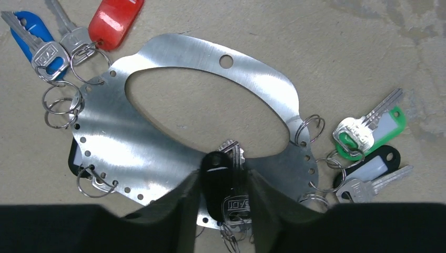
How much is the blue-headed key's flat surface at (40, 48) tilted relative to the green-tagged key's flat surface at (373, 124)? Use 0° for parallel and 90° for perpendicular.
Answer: 6 degrees.
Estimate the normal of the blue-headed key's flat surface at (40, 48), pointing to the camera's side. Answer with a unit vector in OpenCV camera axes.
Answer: [-0.04, 0.14, -0.99]
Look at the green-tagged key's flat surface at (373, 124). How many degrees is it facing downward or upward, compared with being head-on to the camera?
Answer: Downward by 2 degrees.
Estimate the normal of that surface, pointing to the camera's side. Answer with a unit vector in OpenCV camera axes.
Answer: [-0.06, 0.03, -1.00]
